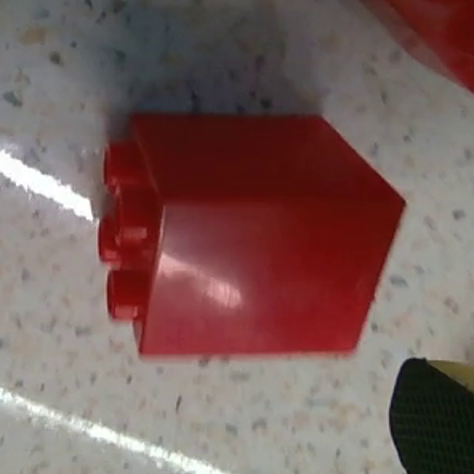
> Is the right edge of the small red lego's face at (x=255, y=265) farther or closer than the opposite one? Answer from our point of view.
farther
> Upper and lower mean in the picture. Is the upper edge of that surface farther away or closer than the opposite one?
closer
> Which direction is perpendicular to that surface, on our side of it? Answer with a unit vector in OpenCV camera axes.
x=0.28, y=0.53, z=-0.80
